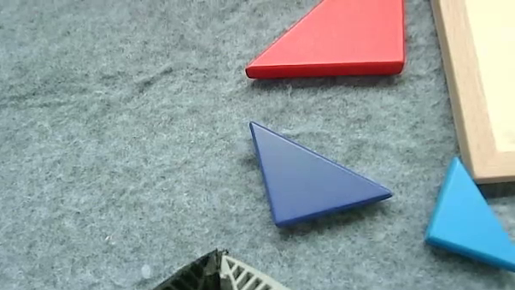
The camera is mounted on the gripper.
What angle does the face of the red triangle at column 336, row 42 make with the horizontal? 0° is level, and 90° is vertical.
1°
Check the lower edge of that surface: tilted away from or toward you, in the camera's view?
toward me
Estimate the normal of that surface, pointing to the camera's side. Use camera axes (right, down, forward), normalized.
(-0.16, -0.41, -0.90)
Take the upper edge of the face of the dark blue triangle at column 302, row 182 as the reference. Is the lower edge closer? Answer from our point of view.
yes
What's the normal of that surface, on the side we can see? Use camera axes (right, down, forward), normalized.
(-0.15, -0.38, -0.91)
